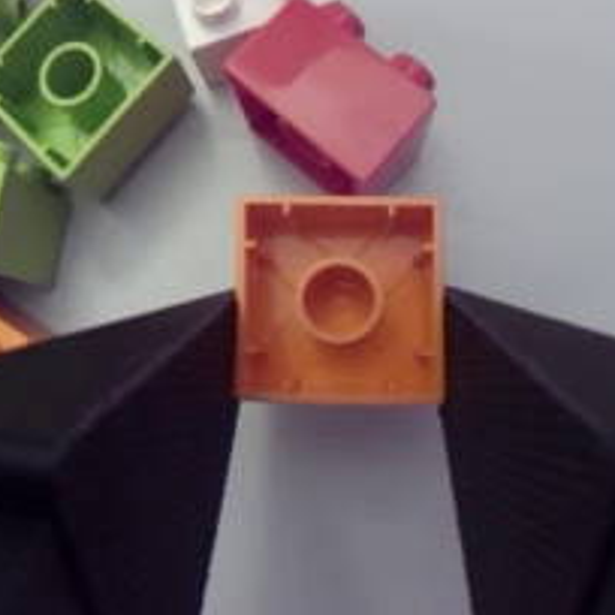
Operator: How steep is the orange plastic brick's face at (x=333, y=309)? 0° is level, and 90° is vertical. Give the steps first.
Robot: Normal (right, down, forward): x=-0.07, y=0.03, z=-1.00
Up: x=-0.07, y=-0.06, z=-1.00
Result: 5 deg
